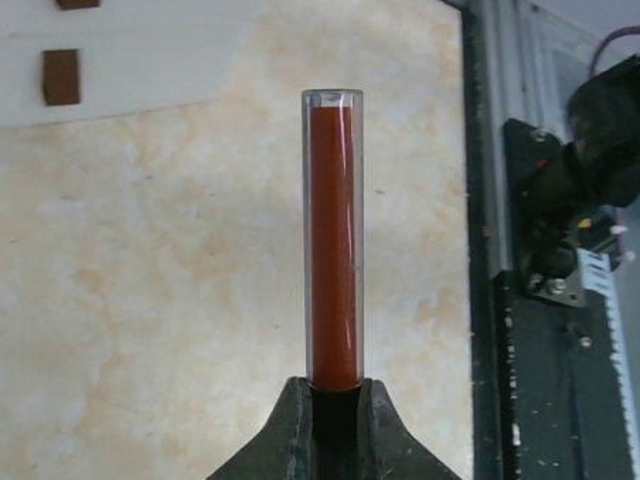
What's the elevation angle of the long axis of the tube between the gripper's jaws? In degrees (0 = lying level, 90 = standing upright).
35 deg
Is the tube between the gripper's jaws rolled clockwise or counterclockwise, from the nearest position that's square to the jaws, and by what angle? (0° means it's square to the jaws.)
0 deg
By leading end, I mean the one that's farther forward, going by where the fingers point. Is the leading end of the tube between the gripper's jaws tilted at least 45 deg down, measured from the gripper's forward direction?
no
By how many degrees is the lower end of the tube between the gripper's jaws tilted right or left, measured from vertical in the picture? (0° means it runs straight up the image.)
0 deg
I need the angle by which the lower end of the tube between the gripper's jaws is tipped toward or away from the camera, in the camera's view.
7 deg away
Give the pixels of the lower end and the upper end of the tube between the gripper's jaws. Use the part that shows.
column 333, row 391 and column 334, row 89
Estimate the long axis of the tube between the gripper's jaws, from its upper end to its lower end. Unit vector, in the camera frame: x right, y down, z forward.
x=0.00, y=0.99, z=0.11
